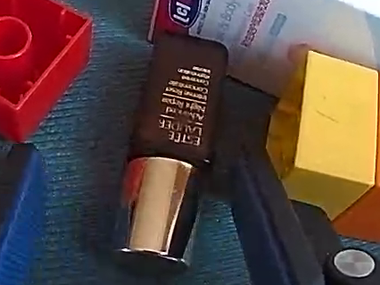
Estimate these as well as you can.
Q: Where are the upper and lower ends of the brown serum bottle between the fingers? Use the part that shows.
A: (191, 36) and (149, 266)
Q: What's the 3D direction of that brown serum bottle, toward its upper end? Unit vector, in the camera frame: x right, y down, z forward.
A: [0.14, -0.89, 0.44]
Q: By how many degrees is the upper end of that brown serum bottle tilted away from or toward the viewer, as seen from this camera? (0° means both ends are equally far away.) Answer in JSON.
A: {"direction": "away", "degrees": 26}
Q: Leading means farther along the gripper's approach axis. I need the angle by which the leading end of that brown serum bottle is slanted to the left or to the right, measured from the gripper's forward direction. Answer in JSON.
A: {"direction": "right", "degrees": 14}
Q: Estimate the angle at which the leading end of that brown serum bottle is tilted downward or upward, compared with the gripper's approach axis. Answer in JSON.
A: {"direction": "up", "degrees": 36}
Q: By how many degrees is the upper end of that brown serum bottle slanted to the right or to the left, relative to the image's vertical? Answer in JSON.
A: {"direction": "right", "degrees": 10}
